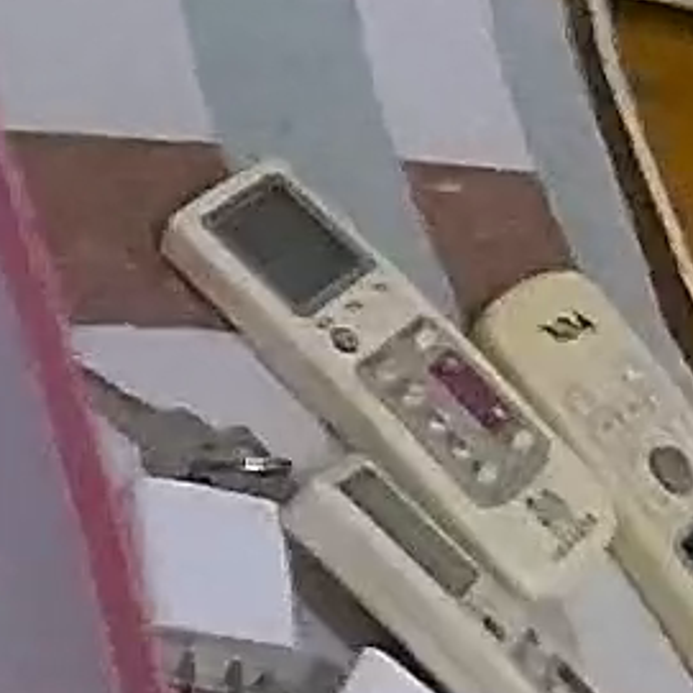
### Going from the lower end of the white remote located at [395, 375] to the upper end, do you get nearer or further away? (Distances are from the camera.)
further away

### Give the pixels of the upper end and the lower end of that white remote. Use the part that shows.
[198, 184] and [579, 577]

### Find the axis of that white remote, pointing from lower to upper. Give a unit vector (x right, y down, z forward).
(-0.72, -0.67, 0.18)

